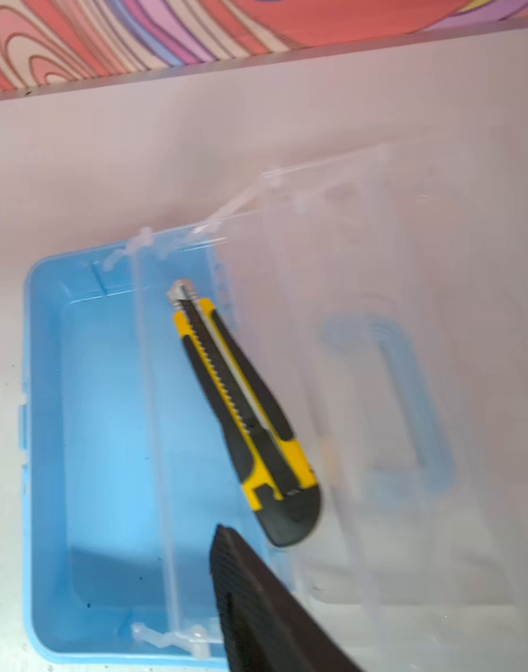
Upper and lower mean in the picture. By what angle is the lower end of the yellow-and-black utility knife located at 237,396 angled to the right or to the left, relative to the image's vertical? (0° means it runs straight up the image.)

right by 28 degrees

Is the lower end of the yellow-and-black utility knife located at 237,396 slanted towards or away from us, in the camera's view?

towards

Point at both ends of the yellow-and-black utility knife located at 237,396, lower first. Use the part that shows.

310,538 and 177,281

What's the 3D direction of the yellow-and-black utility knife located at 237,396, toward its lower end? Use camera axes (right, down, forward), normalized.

x=0.48, y=0.83, z=-0.29

